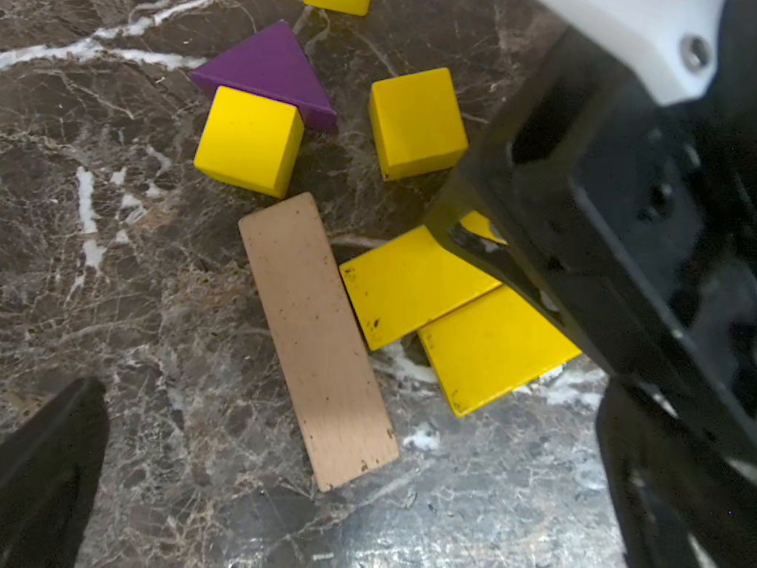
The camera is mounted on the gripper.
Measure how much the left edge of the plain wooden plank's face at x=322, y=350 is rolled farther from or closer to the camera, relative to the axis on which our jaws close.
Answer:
0°
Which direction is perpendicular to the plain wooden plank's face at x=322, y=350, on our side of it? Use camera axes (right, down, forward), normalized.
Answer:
(0.05, 0.02, -1.00)
